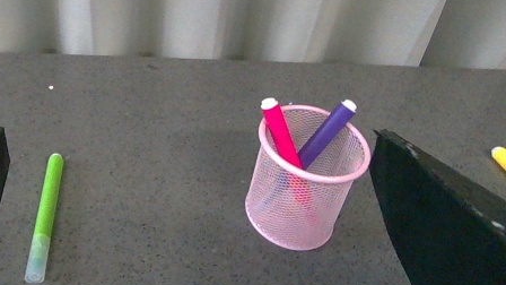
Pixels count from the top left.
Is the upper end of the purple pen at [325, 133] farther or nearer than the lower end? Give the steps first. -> Ends: upper [353, 102]; lower [299, 164]
Axis, lower to upper (right, down, forward): [0.41, -0.58, -0.70]
Result: nearer
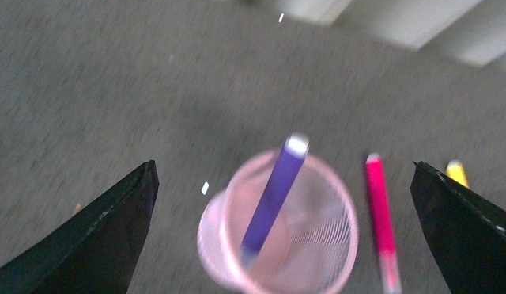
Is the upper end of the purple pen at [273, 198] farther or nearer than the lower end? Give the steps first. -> Ends: upper [302, 135]; lower [241, 266]
Axis, lower to upper (right, down, forward): [0.34, -0.83, -0.44]
Result: nearer
